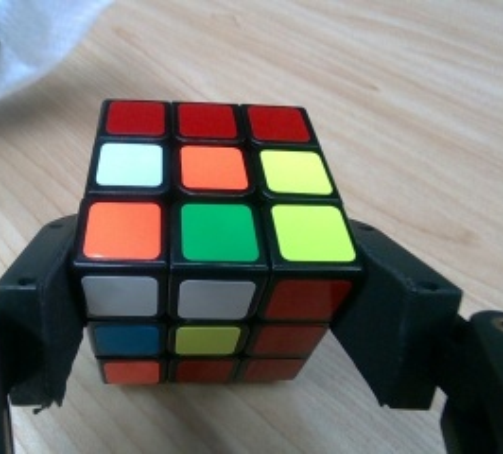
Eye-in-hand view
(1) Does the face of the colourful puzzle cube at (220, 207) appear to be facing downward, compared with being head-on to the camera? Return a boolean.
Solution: false
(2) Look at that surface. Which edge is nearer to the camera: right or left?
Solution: left
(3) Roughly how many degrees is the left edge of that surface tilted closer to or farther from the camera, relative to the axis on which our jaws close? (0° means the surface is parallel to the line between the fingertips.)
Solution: 2 degrees closer
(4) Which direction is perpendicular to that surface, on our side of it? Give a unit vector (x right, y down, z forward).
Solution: [0.21, -0.57, -0.79]
